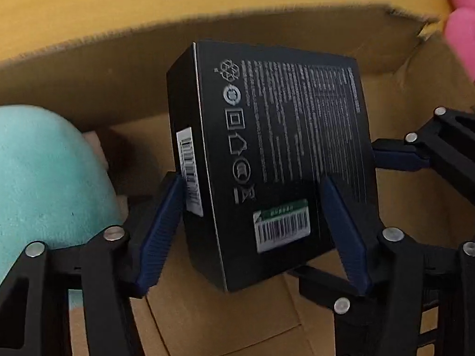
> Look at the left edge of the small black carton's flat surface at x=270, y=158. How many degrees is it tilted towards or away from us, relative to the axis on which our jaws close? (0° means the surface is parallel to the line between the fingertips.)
29 degrees towards us
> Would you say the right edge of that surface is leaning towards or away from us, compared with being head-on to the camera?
away from us
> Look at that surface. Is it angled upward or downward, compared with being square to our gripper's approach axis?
upward
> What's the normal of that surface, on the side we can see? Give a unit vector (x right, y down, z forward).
x=0.45, y=0.04, z=-0.89
